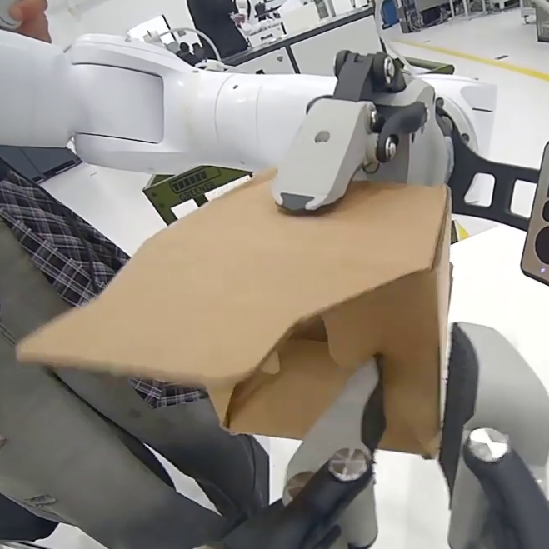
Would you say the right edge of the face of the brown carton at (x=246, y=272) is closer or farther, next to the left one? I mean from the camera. Closer
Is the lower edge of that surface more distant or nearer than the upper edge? Nearer
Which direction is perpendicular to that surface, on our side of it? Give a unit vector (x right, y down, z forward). x=-0.19, y=-0.85, z=-0.50
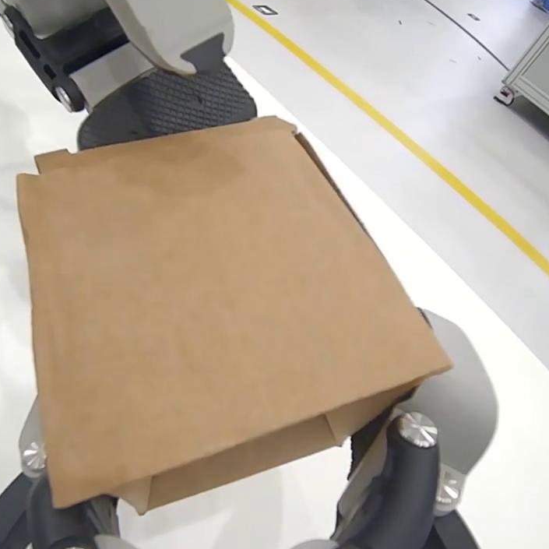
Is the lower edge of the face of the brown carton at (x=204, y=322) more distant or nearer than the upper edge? Nearer
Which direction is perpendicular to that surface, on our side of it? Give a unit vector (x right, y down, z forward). x=0.15, y=-0.58, z=-0.80
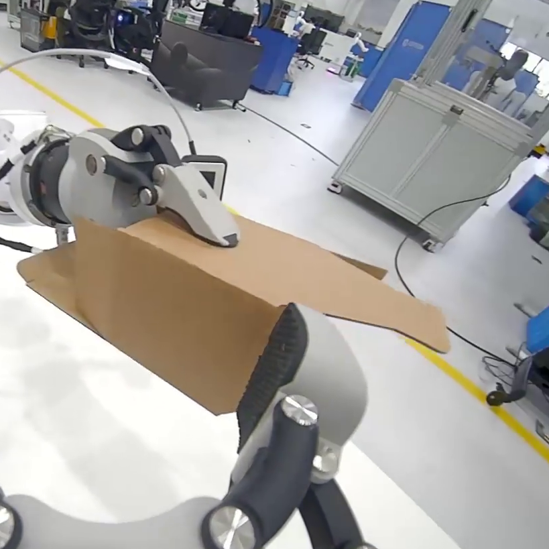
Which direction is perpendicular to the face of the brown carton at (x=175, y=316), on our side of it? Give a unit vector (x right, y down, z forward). x=-0.27, y=0.32, z=-0.91
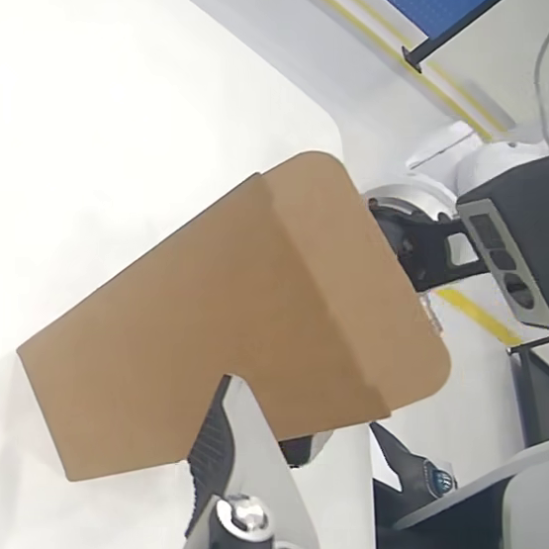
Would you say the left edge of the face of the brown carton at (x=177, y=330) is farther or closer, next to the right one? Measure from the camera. Farther
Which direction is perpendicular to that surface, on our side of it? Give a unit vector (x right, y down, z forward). x=-0.40, y=0.14, z=-0.91
